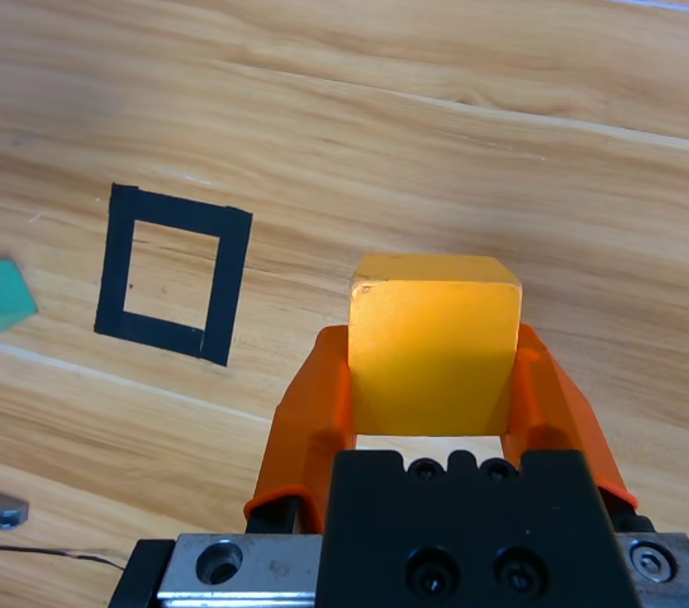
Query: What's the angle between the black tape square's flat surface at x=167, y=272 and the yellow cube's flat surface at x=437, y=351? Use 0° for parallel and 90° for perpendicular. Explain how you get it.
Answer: Normal (right, down, forward): [-0.28, 0.09, -0.95]
Other normal: [-0.11, 0.26, -0.96]
Result: 14 degrees
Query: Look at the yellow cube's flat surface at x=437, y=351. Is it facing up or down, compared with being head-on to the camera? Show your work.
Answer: Normal (right, down, forward): [-0.11, 0.26, -0.96]
Result: down
